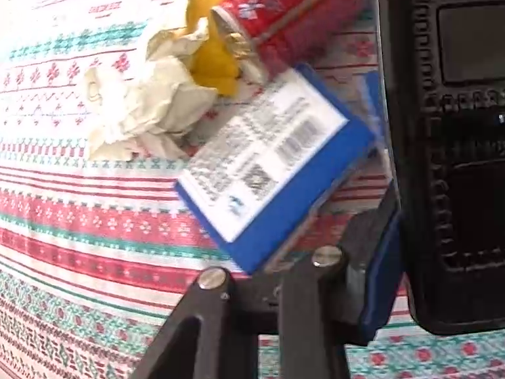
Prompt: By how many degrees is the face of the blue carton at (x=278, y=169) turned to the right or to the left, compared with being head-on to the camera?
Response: Left by 13°

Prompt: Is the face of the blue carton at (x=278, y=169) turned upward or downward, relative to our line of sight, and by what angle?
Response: Up by 13°

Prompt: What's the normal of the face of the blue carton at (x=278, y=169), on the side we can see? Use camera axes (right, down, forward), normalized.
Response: x=-0.28, y=-0.17, z=-0.94

